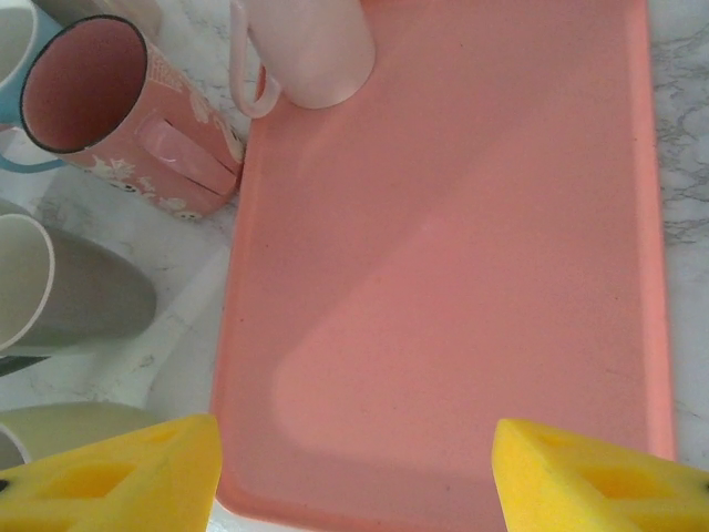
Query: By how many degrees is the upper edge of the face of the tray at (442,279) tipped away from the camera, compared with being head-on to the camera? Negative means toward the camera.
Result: 12
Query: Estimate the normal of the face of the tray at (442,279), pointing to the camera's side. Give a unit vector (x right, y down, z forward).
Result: [-0.26, -0.23, -0.94]
